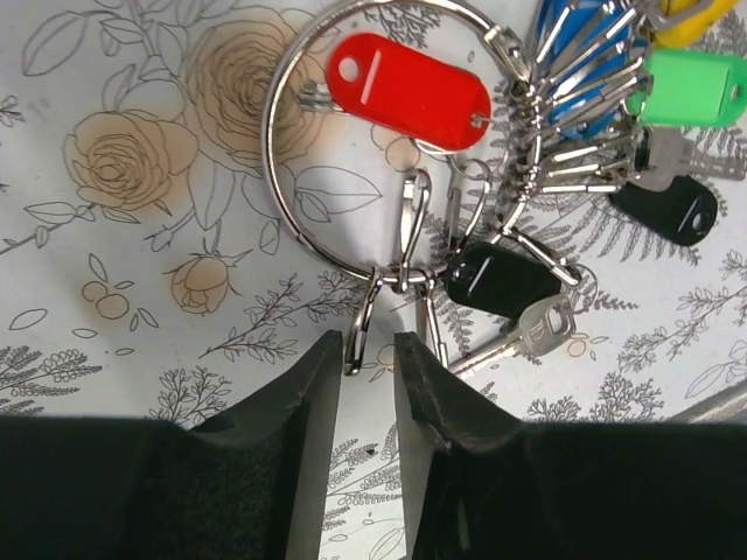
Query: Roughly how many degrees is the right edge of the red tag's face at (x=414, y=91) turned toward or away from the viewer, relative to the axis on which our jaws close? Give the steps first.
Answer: Normal (right, down, forward): (0.15, 0.19, -0.97)
Line between the fingertips: (1.00, 0.00, 0.00)
Result: 9° away from the viewer
